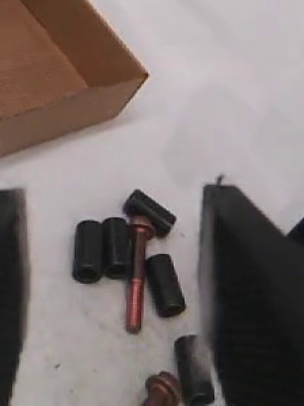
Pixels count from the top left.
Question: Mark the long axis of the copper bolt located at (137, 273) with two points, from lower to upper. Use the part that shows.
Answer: (132, 333) and (142, 216)

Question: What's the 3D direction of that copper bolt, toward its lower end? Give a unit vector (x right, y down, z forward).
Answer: [-0.07, 0.80, -0.60]

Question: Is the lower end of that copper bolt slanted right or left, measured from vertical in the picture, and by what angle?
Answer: 5° left.

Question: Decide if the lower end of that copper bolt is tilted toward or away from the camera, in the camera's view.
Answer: Toward.

